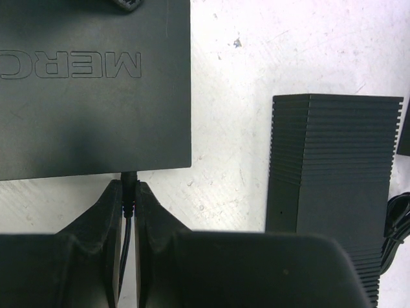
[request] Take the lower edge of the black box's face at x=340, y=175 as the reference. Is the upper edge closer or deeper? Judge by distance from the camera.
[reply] Closer.
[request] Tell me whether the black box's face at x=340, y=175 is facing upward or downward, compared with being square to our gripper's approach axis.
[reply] Up.
